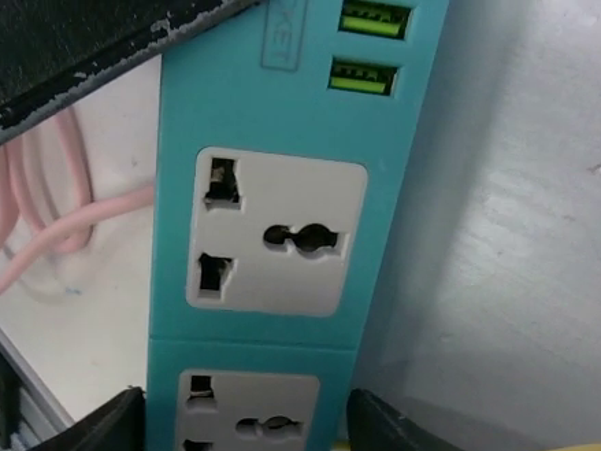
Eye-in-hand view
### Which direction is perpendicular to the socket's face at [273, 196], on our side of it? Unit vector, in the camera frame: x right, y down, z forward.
[0.20, 0.28, -0.94]

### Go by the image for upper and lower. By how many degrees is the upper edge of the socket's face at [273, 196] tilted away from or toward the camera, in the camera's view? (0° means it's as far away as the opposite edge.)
toward by 13°

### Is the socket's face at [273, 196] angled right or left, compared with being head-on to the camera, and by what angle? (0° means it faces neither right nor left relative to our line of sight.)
right by 9°

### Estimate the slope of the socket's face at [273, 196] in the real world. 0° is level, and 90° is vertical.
51°

